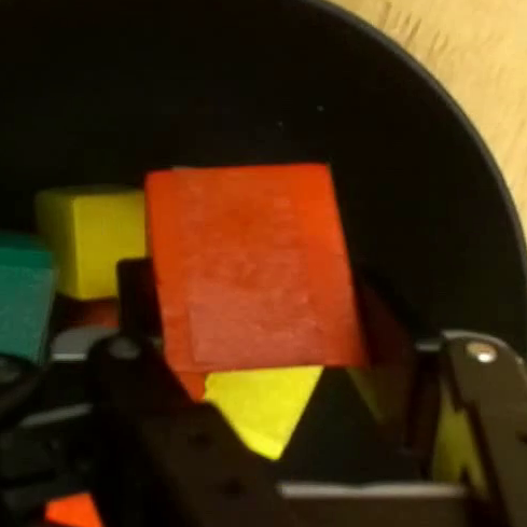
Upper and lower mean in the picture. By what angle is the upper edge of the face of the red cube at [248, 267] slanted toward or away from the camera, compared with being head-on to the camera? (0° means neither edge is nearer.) Away by 19 degrees
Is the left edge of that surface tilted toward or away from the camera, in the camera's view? Toward
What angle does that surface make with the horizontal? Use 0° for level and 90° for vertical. 33 degrees
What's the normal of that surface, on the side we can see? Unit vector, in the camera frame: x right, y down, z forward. [0.25, -0.31, -0.91]
